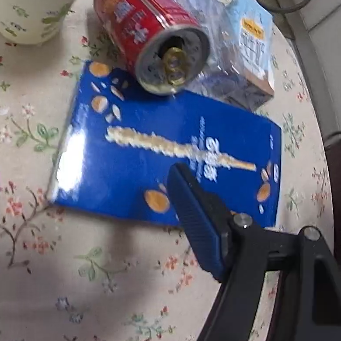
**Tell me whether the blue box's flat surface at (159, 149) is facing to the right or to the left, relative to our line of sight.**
Right.

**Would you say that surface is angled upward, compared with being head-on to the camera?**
Yes.

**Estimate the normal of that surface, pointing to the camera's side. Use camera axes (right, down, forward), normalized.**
x=0.49, y=-0.13, z=-0.86

